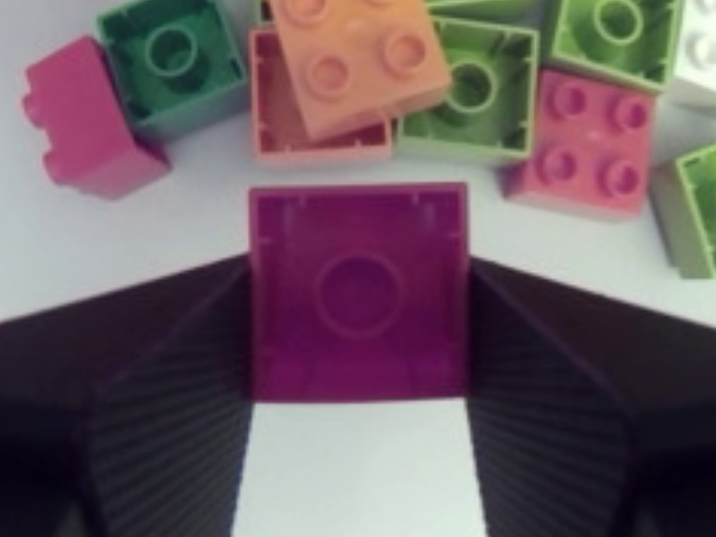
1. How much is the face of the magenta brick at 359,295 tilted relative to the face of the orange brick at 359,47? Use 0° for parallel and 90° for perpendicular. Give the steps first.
Normal (right, down, forward): [-0.02, 0.15, -0.99]
Other normal: [-0.02, -0.04, -1.00]
Result: 11°.
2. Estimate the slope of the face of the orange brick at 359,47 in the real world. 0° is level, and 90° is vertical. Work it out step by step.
Normal (right, down, forward): [-0.02, -0.04, -1.00]
Up: [0.00, -0.01, -1.00]
Result: 2°.
